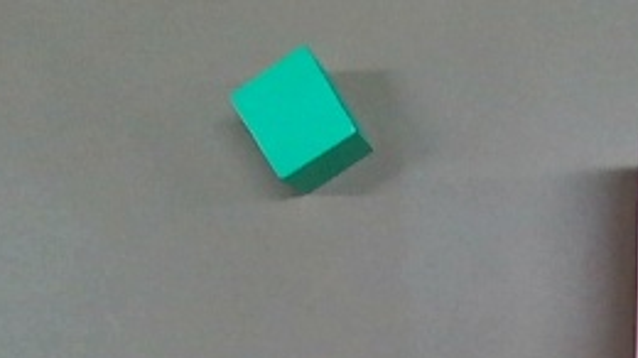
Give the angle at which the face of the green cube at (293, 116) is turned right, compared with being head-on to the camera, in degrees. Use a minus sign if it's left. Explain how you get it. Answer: Normal (right, down, forward): (-0.24, -0.11, -0.96)
Result: -15
